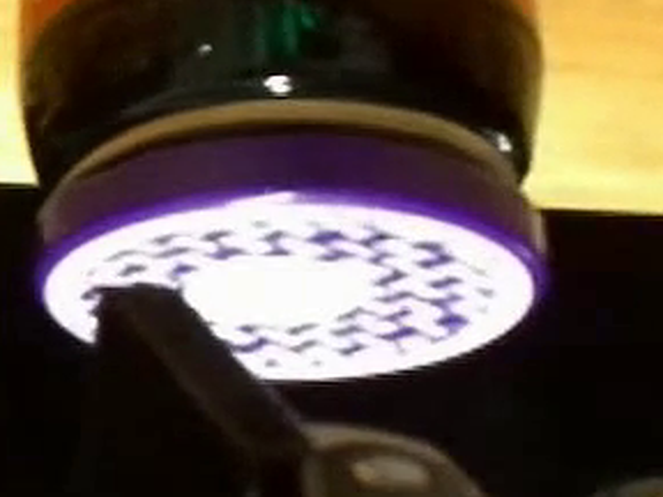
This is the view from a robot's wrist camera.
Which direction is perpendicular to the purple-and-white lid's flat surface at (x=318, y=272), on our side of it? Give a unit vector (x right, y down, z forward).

(0.05, 0.90, -0.43)

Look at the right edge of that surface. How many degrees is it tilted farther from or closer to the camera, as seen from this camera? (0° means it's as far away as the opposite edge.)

Farther by 6°

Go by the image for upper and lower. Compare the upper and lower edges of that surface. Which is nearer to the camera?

Upper

